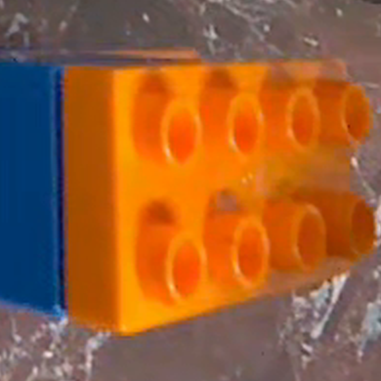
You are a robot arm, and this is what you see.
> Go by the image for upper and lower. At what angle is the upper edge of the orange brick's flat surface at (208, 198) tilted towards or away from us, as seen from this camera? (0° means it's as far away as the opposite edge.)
10° towards us
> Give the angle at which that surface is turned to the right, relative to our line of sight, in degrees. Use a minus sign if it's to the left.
50
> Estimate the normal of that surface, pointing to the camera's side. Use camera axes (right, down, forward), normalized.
[0.76, 0.11, -0.64]
